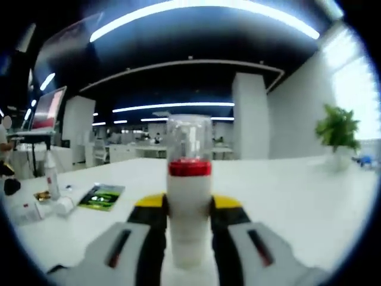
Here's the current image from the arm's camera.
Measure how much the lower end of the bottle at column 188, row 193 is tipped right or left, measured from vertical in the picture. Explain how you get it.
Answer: Ends: lower column 188, row 268; upper column 188, row 115
Result: 0°.
